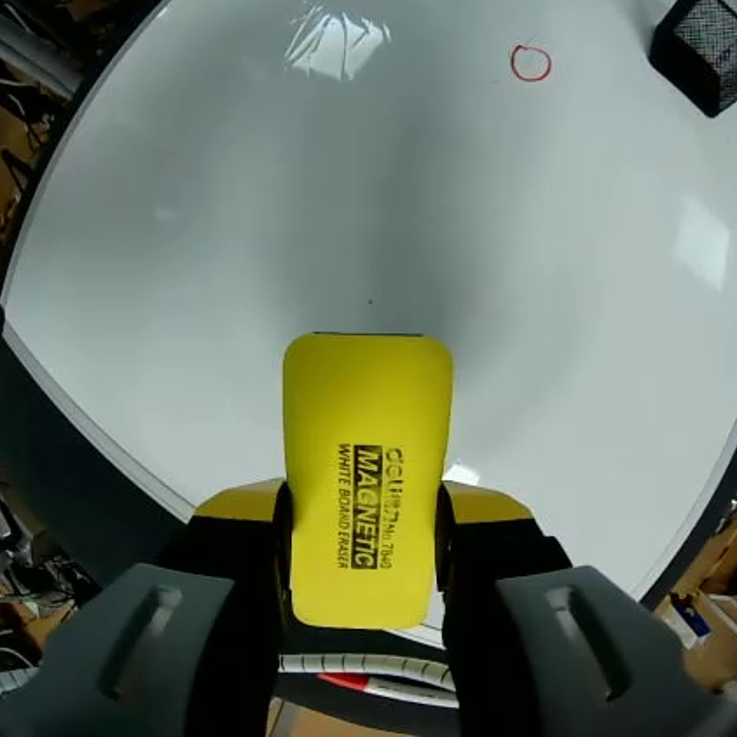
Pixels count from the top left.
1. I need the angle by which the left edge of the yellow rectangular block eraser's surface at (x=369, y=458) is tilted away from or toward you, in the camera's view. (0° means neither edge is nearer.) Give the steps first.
Normal (right, down, forward): x=0.01, y=0.03, z=-1.00
Result: Toward me by 1 degree
